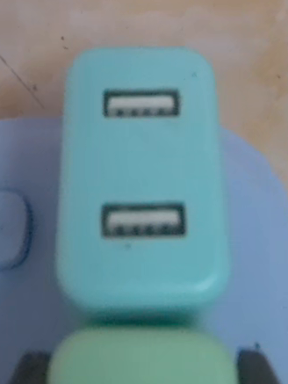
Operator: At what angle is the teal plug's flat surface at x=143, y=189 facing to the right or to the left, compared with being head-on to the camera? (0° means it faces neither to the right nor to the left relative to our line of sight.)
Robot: 5° to the right
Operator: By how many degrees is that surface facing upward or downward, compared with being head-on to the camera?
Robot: 21° upward
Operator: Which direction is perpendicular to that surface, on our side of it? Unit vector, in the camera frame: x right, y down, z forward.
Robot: [0.08, -0.35, -0.93]
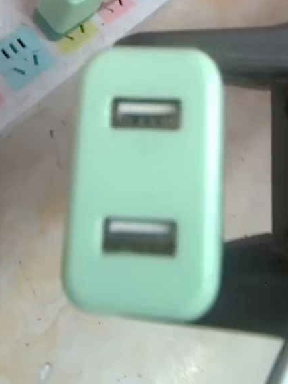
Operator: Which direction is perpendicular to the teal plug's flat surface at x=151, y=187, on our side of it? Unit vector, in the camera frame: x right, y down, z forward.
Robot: [-0.22, 0.07, -0.97]
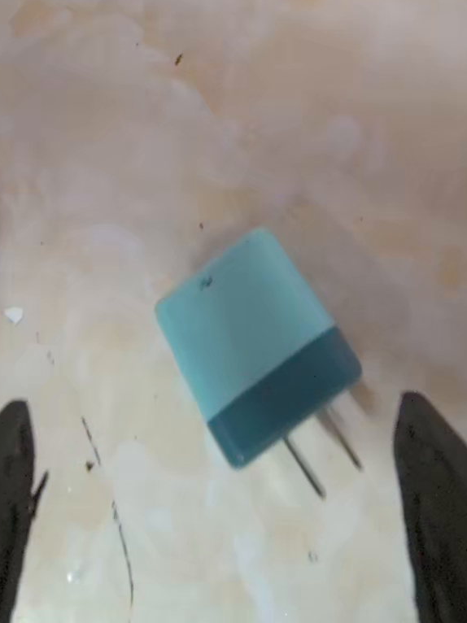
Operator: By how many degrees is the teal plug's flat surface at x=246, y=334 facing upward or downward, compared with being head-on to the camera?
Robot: 4° upward
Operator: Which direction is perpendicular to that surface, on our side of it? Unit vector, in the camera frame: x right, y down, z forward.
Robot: [-0.25, -0.10, -0.96]
